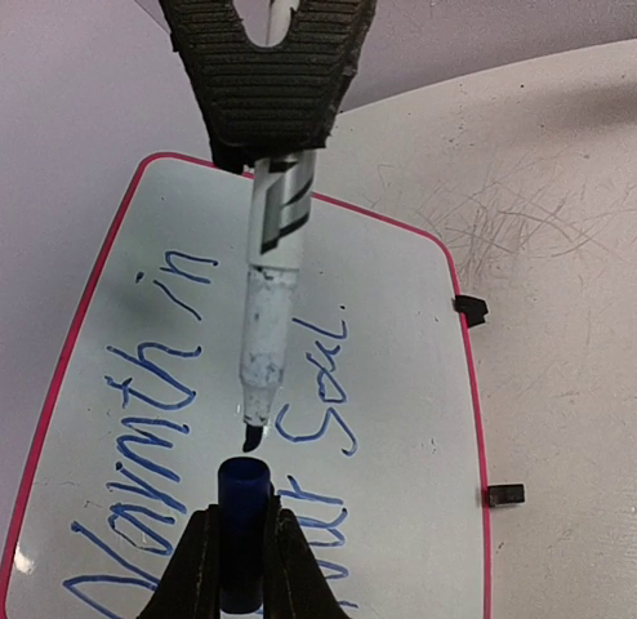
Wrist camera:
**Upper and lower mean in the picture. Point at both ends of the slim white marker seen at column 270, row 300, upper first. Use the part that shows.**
column 285, row 148 and column 252, row 451

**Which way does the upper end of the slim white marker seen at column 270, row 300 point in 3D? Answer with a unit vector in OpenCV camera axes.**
[0.13, -0.96, -0.25]

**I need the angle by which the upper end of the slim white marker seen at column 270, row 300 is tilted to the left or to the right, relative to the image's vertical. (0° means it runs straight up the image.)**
right by 6°

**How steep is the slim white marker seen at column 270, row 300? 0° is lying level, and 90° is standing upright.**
36°

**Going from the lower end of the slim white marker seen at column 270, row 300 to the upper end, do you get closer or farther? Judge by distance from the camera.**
closer

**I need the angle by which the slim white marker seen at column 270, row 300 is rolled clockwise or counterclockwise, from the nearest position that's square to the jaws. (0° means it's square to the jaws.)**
CW by 6°

